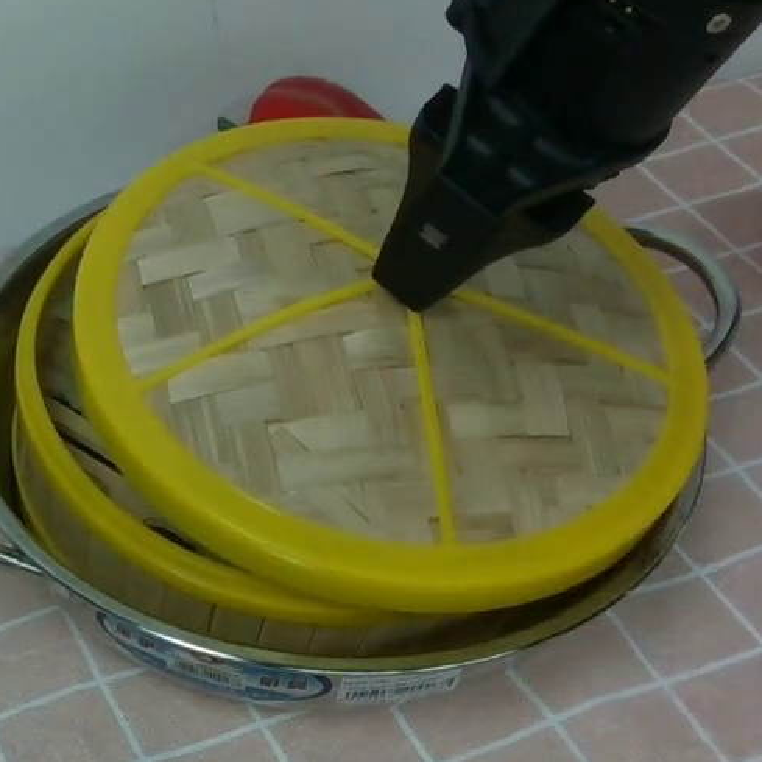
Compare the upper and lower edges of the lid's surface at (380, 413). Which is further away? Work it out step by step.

Normal (right, down, forward): x=0.27, y=-0.60, z=-0.75
Result: upper

